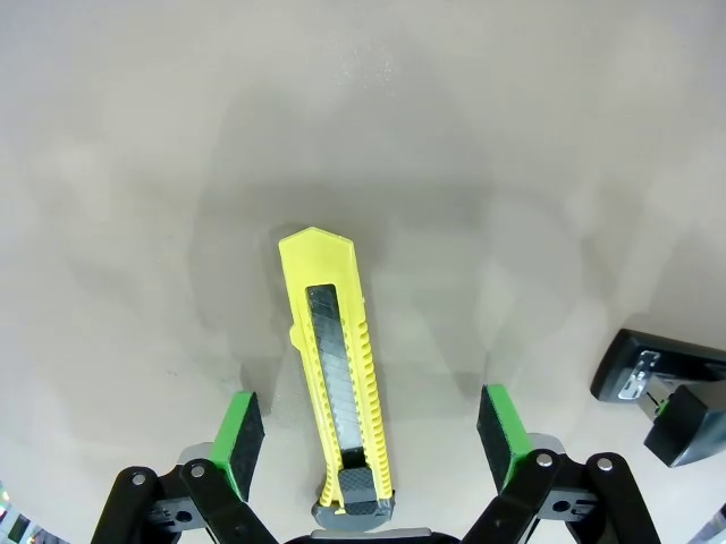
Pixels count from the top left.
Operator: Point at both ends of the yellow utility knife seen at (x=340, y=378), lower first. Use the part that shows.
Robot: (x=370, y=529) and (x=313, y=227)
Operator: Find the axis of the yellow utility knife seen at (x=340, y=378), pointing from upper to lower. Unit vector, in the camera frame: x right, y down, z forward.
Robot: (0.13, 0.94, 0.31)
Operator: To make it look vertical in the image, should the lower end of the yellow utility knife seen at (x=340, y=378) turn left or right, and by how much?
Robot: turn it 11 degrees left
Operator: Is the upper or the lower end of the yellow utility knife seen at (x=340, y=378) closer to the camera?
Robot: the upper end
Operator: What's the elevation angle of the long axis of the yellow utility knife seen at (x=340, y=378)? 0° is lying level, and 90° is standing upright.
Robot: 2 degrees
